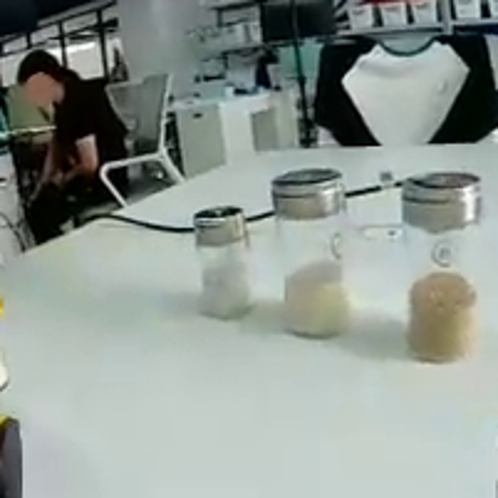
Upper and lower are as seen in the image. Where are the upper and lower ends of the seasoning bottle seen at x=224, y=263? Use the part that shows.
x=218, y=208 and x=229, y=318
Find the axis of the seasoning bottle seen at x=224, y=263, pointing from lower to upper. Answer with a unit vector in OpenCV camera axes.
[-0.08, -0.94, -0.32]
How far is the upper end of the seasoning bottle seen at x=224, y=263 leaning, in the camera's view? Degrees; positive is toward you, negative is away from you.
20
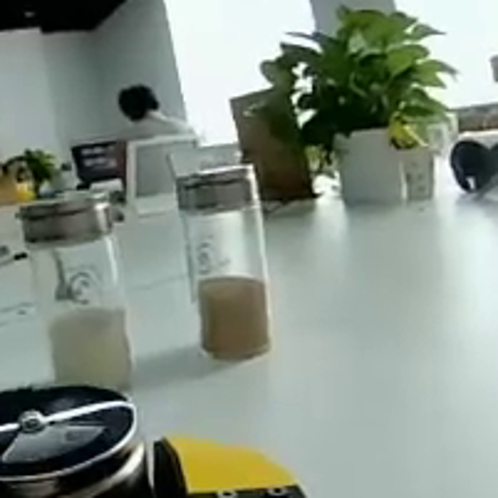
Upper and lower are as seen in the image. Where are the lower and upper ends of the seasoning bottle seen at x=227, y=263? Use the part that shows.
x=239, y=359 and x=211, y=168
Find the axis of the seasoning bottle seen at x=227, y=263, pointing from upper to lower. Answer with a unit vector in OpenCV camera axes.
[0.15, 0.97, 0.22]
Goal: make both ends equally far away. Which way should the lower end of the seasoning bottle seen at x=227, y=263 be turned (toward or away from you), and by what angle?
Turn it 14 deg toward me.
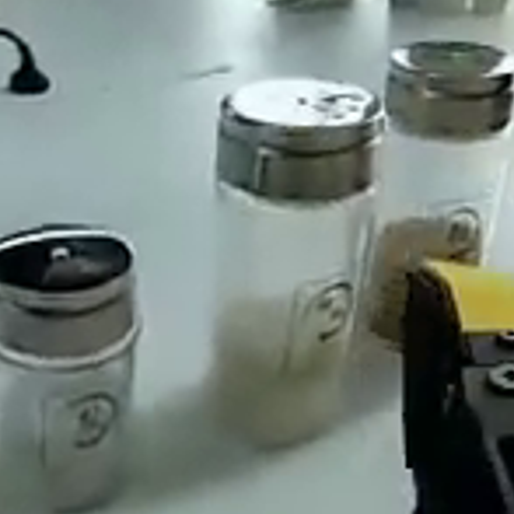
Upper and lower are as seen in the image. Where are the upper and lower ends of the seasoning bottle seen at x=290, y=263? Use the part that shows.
x=300, y=78 and x=266, y=445
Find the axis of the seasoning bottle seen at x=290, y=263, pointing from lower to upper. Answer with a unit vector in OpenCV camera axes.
[0.04, -0.88, -0.47]
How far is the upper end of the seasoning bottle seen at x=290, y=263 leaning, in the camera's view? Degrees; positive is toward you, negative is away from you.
31
